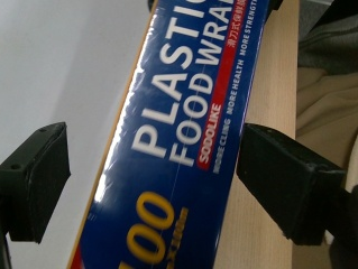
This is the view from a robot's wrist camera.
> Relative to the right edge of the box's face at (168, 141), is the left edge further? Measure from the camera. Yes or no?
No
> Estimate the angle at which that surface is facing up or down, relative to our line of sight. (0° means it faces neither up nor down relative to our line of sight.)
Up by 10°
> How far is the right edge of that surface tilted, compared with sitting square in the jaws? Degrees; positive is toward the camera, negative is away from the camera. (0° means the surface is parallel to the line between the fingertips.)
1
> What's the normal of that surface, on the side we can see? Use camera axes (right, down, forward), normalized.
[0.18, -0.20, -0.96]
